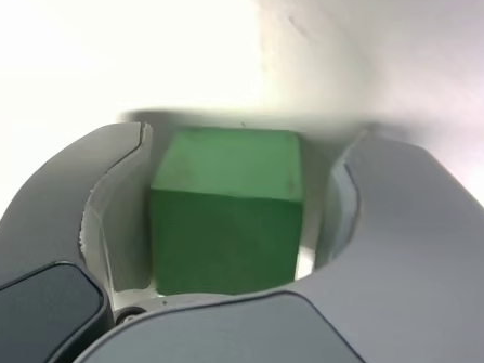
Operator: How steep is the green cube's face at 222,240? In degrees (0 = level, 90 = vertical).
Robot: 8 deg
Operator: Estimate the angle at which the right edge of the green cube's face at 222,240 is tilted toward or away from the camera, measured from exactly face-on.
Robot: toward by 5 deg
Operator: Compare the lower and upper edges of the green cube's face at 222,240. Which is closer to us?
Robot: upper
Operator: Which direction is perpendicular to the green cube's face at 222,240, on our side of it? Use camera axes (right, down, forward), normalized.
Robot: [-0.03, 0.42, -0.91]
